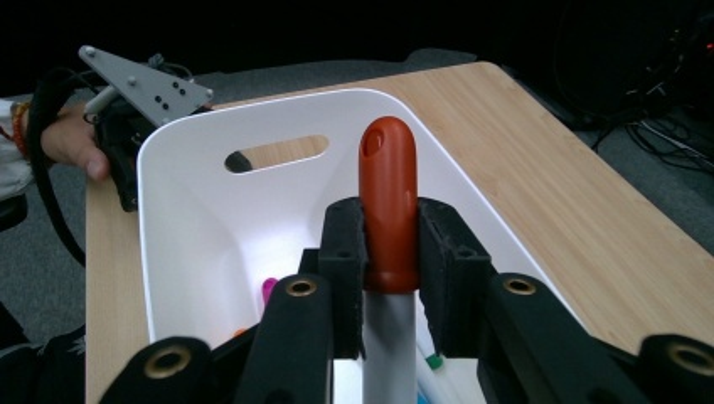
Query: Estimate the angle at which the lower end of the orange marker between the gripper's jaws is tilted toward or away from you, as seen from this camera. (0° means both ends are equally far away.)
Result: Toward by 13 degrees.
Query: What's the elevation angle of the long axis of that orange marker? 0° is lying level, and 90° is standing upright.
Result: 26 degrees.
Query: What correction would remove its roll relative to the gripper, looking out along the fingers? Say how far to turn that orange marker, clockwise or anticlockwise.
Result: Turn it clockwise by 1 degree.
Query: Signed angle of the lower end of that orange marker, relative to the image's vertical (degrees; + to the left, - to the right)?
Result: -1
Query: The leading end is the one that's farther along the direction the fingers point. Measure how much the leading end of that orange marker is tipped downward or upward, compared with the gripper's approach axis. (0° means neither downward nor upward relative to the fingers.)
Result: Up by 60 degrees.
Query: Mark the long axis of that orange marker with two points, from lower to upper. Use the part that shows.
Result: 393,293 and 388,116
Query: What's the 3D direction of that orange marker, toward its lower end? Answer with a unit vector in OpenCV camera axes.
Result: [0.01, 0.98, -0.22]
